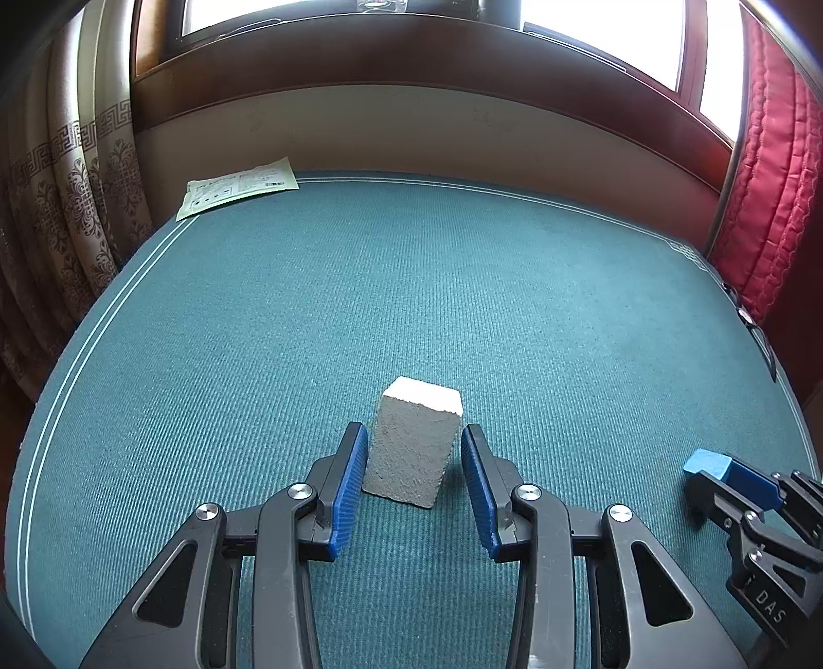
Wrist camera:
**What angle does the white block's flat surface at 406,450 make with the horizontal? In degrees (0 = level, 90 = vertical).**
50 degrees.

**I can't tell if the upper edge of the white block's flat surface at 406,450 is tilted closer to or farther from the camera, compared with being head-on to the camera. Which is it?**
Closer.

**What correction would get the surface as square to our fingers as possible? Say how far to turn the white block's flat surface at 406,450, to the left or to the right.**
Turn it 12 degrees right.

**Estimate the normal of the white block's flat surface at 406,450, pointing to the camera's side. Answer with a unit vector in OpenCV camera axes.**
[-0.19, 0.08, -0.98]

